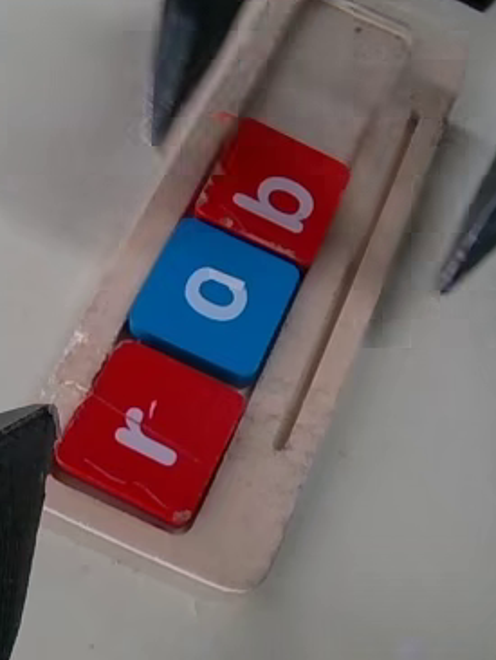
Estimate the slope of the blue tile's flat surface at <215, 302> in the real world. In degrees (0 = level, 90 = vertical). 1°.
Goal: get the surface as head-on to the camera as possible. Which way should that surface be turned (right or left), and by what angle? Turn it 8° left.
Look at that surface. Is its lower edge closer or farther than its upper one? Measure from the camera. Closer.
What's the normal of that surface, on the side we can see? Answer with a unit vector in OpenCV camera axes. x=0.16, y=-0.39, z=-0.91
